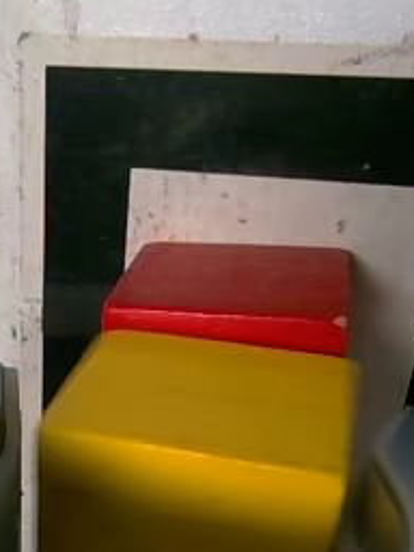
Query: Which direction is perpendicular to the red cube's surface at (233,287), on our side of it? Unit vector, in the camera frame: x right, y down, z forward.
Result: (0.06, -0.94, -0.33)
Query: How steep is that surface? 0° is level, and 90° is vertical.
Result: 89 degrees.
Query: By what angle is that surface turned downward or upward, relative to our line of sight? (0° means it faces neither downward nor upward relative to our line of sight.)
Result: 70 degrees up.
